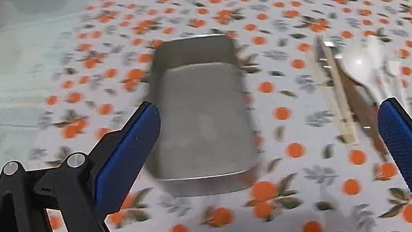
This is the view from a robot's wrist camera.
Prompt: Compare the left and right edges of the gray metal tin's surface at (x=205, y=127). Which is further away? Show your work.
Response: Normal (right, down, forward): x=-0.15, y=-0.55, z=-0.82
Result: left

